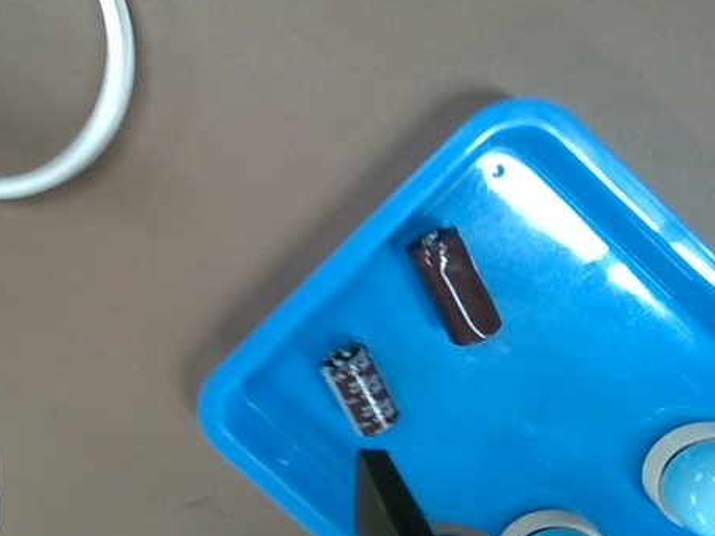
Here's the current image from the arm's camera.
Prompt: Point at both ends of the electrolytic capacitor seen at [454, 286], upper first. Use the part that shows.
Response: [428, 233] and [481, 341]

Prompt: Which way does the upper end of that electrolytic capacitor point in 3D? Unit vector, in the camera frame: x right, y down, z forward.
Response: (-0.43, -0.87, -0.25)

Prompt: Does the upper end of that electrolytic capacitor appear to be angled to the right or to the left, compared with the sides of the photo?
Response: To the left

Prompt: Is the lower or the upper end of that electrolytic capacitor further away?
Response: The lower end

